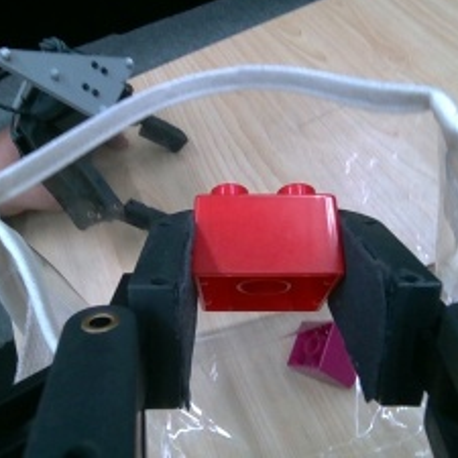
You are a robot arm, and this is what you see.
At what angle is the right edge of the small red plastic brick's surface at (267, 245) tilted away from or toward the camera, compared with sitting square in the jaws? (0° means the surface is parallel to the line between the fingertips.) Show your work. Normal (right, down, forward): x=-0.04, y=-0.44, z=-0.90
Line between the fingertips: x=1.00, y=0.00, z=0.01
Result: Toward the camera by 3°
